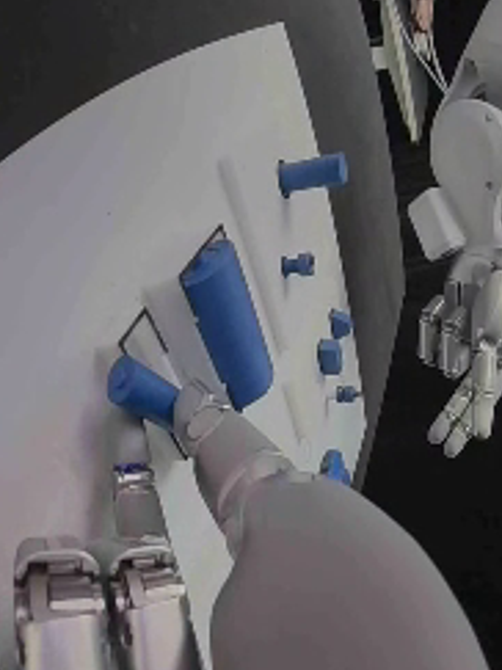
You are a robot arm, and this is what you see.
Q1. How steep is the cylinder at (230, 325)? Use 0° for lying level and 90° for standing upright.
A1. 1°.

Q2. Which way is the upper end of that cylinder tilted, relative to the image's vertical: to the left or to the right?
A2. Left.

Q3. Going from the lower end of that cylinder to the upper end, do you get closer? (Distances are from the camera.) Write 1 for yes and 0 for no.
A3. 1

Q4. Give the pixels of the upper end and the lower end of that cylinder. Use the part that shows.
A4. (201, 248) and (256, 400)

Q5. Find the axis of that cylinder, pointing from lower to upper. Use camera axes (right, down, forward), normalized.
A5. [-0.33, -0.82, -0.47]

